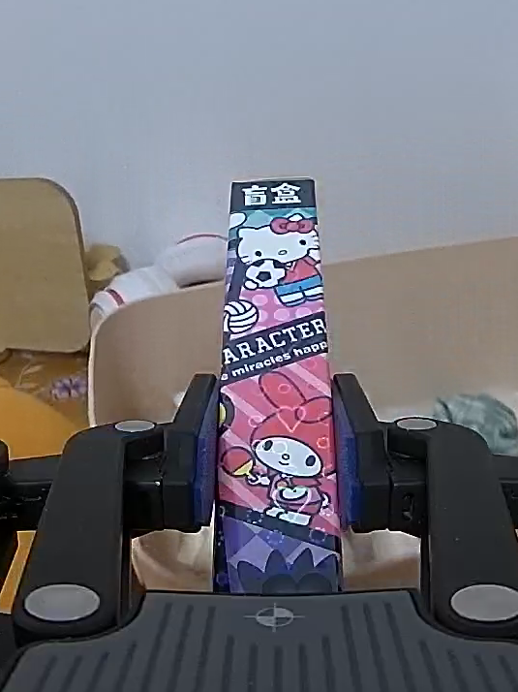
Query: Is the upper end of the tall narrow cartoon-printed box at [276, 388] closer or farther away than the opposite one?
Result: farther away
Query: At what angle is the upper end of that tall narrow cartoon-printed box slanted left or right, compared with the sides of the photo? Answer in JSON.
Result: {"direction": "left", "degrees": 2}
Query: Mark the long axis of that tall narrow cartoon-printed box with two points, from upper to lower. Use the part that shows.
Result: [267, 179] and [285, 595]
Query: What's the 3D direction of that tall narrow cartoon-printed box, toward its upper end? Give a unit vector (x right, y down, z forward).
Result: x=-0.02, y=-0.78, z=0.63
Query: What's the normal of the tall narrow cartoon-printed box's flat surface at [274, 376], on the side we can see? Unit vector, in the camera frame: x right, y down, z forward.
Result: x=-0.07, y=-0.62, z=-0.78
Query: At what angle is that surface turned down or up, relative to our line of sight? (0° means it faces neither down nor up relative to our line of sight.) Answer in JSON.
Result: {"direction": "up", "degrees": 36}
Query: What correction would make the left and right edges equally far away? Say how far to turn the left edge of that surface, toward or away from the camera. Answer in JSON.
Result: {"turn": "toward", "degrees": 4}
